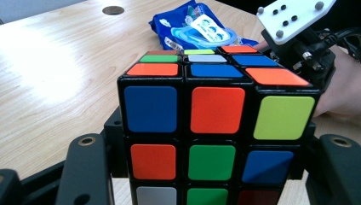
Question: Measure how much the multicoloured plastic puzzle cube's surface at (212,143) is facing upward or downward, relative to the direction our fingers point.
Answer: down by 5°

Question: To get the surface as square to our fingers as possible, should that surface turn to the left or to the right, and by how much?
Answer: turn it right by 3°

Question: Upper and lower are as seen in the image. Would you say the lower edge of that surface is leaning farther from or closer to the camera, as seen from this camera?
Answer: farther

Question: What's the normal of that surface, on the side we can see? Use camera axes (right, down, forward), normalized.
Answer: (-0.05, 0.38, -0.92)

